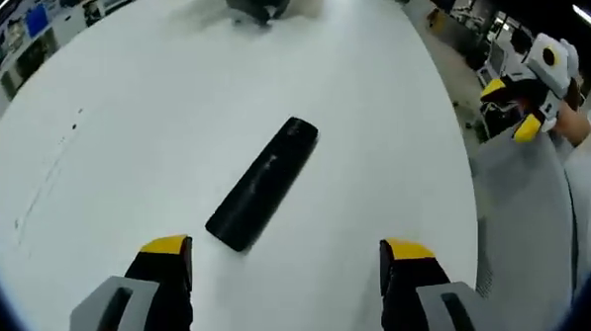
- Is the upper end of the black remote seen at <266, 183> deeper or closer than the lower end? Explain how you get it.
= Ends: upper <306, 121>; lower <226, 244>
Axis, lower to upper (right, down, forward): (0.44, -0.75, 0.49)
Result: Deeper.
